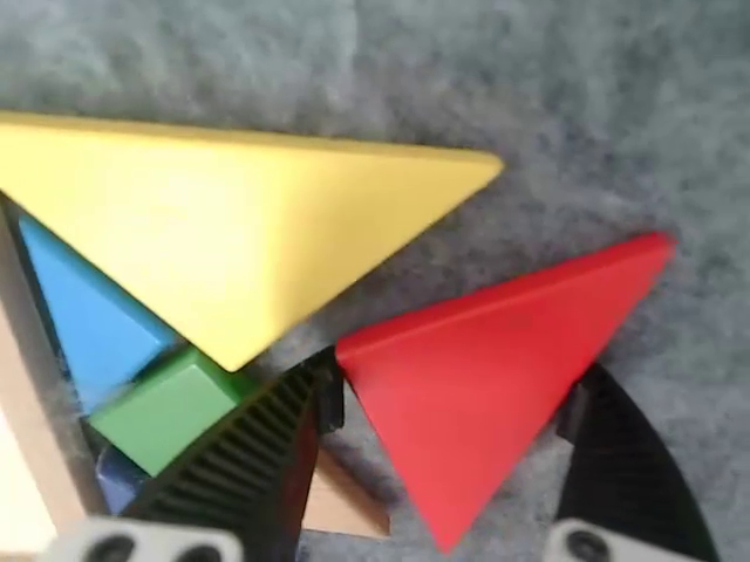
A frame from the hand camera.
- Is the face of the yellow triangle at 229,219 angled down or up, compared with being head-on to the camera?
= down
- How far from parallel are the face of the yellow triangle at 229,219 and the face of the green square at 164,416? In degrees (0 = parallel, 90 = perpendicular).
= 3 deg
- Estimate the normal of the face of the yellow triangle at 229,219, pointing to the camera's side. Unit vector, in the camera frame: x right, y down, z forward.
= x=-0.01, y=0.50, z=-0.87
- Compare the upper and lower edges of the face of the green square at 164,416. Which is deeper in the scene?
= the lower edge
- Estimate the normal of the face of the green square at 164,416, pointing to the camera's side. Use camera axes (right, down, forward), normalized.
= x=-0.06, y=0.50, z=-0.87
